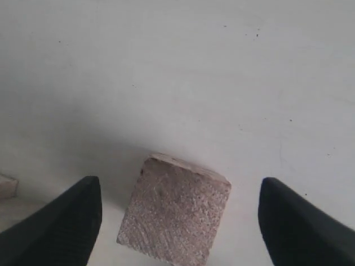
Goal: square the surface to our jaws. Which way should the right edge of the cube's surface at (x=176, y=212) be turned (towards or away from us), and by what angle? Turn it 4° away from us.
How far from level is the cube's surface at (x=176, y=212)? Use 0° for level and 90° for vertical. 3°.
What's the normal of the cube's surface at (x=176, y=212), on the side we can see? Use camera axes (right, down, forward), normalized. x=-0.06, y=-0.01, z=-1.00
